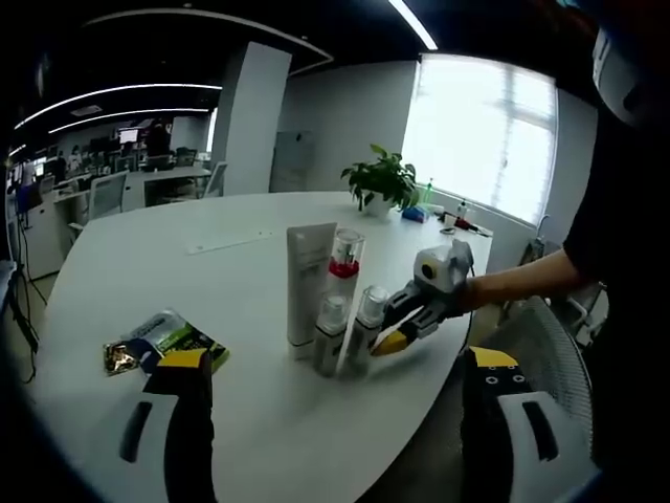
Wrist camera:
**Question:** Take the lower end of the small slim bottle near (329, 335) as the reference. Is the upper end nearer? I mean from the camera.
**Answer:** yes

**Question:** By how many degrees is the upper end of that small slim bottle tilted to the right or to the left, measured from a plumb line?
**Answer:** left by 2°

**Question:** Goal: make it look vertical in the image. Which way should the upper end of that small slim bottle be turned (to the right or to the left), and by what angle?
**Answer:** turn it left by 9°

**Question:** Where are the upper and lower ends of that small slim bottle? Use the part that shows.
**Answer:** (335, 295) and (323, 376)

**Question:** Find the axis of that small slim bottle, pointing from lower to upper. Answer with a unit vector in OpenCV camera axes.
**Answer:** x=0.13, y=-0.93, z=-0.34

